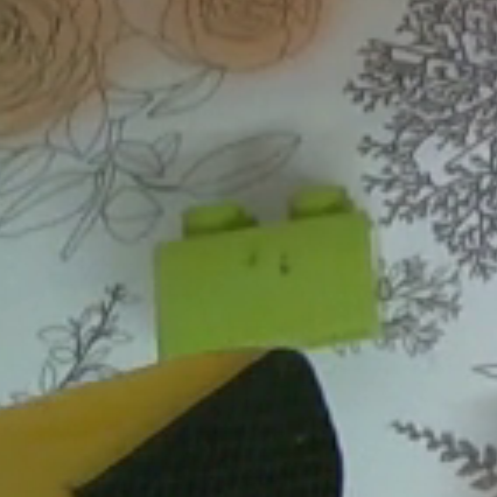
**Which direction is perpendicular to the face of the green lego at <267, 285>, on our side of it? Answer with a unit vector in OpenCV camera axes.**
[-0.15, -0.09, -0.98]

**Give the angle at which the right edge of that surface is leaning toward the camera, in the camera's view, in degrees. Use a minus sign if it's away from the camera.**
8

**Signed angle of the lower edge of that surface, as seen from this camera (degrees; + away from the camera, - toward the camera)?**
-4

